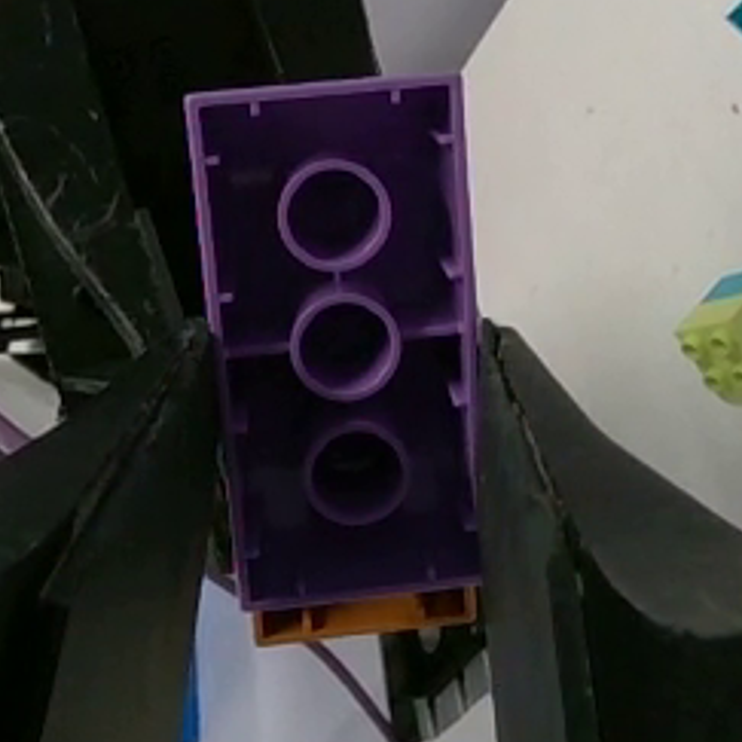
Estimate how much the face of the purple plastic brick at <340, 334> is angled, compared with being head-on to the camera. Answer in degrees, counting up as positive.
-15
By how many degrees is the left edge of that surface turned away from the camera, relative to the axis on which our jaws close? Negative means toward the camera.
-8
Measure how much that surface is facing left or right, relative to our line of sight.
6 deg right.
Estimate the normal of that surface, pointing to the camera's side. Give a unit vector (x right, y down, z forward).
x=0.12, y=0.28, z=-0.95
